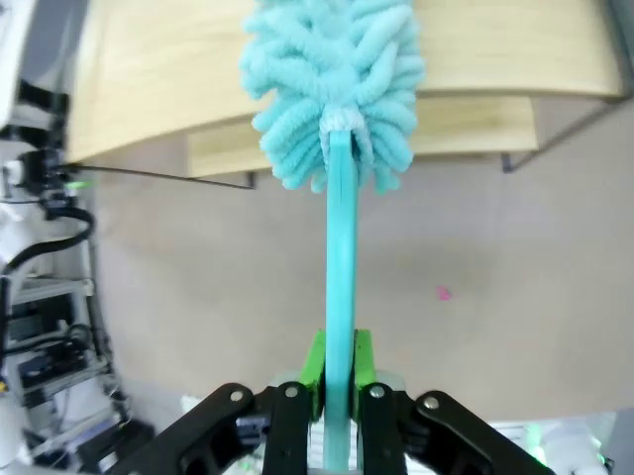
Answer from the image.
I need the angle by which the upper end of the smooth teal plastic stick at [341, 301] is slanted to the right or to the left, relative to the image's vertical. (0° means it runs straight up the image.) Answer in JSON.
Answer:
{"direction": "right", "degrees": 2}
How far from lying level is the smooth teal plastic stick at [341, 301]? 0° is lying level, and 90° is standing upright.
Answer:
10°
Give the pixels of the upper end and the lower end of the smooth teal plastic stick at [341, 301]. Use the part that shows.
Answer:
[344, 132] and [333, 470]
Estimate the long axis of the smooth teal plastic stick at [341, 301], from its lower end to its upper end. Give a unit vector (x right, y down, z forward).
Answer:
x=0.03, y=-1.00, z=0.09
